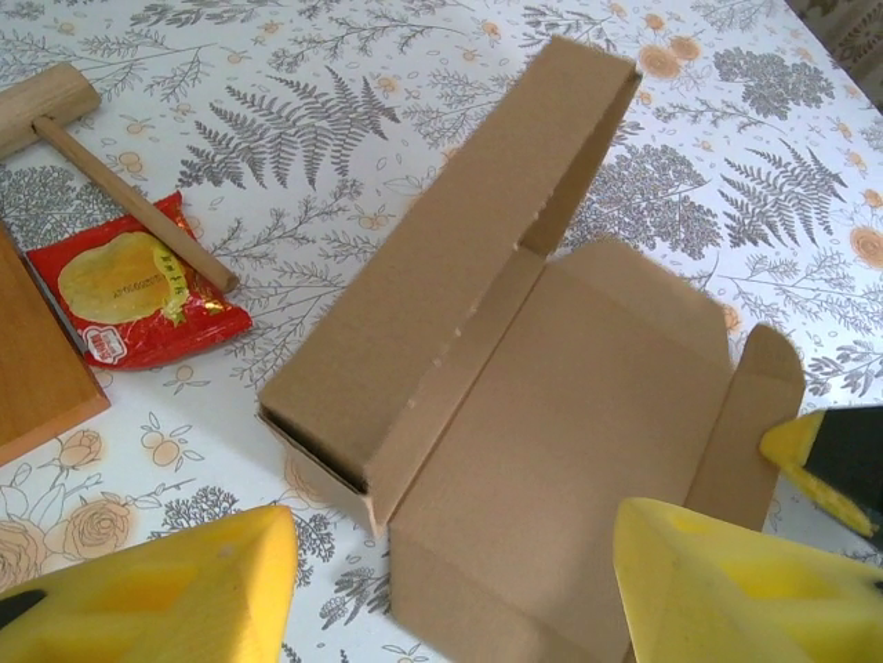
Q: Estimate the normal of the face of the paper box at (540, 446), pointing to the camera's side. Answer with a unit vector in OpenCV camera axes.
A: (0.18, -0.38, -0.91)
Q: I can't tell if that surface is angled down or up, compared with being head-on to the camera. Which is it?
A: up
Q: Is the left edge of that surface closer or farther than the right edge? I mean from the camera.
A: closer
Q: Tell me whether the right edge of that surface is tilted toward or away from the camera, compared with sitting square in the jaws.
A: away
